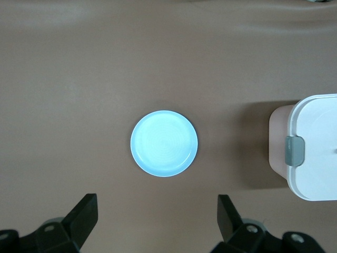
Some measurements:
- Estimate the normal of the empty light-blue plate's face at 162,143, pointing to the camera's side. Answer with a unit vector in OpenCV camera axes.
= [0.01, 0.10, -1.00]
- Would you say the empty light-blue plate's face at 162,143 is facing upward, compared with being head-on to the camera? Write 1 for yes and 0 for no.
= 0
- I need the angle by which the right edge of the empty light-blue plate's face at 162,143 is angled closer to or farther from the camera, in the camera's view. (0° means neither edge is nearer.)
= 1° closer.
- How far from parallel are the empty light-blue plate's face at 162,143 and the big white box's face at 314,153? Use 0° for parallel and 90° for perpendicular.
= 3°.
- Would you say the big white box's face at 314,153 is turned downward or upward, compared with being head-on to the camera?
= Down.
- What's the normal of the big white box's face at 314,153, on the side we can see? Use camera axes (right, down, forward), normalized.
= [0.06, 0.09, -0.99]
